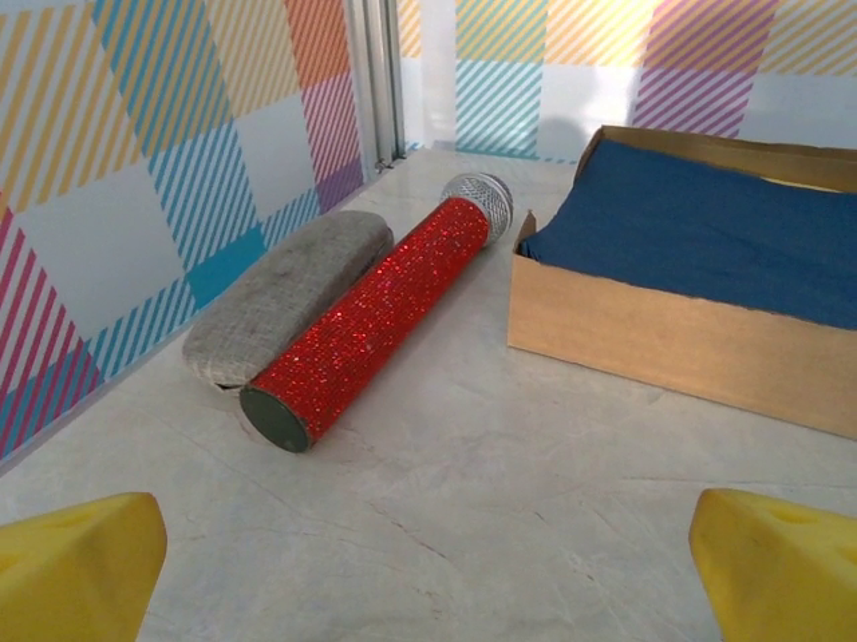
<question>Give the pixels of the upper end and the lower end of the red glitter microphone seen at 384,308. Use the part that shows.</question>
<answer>503,183 and 264,435</answer>
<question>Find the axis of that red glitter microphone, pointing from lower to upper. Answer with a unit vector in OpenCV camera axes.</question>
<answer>x=0.48, y=-0.58, z=0.66</answer>
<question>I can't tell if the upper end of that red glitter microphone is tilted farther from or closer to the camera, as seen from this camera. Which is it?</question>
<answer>farther</answer>
